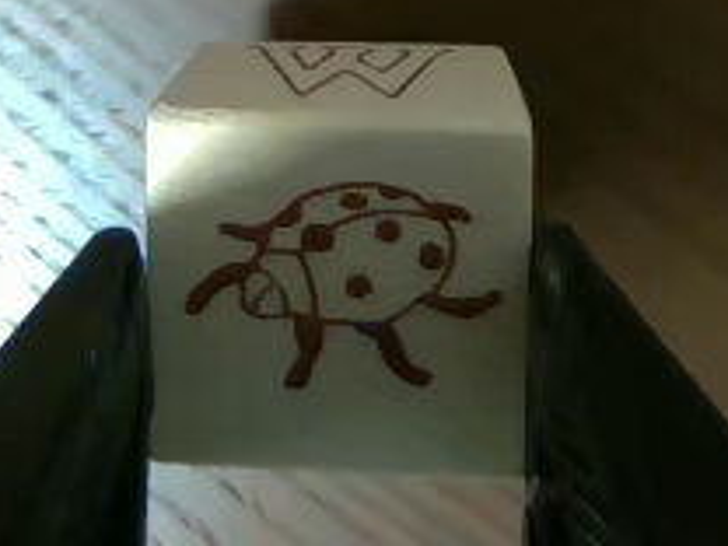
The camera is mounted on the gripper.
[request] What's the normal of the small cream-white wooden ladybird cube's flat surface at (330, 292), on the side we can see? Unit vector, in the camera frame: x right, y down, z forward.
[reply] (-0.01, 0.30, -0.95)
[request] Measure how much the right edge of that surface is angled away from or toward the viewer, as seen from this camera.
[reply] toward by 2°
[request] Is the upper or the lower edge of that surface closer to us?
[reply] upper
